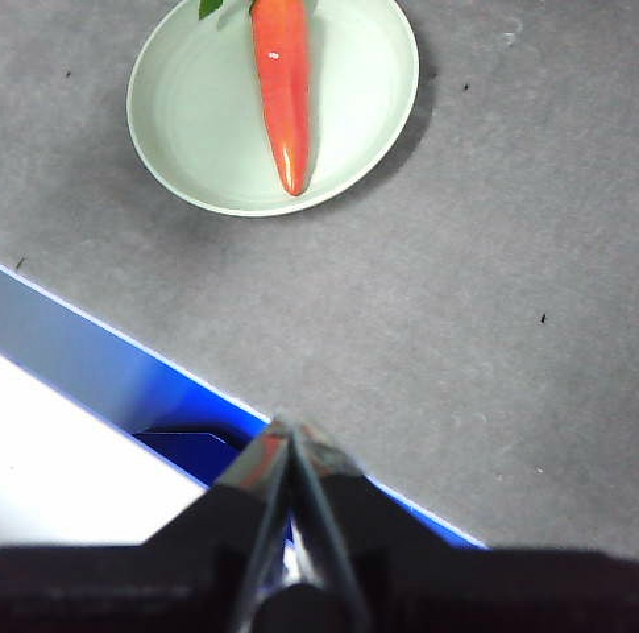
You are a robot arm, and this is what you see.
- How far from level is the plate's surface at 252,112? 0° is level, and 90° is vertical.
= 1°
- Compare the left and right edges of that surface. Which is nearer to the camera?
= right
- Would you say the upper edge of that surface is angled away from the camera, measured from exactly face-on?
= yes
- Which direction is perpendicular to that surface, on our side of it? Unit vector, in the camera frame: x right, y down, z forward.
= [-0.15, -0.29, -0.95]
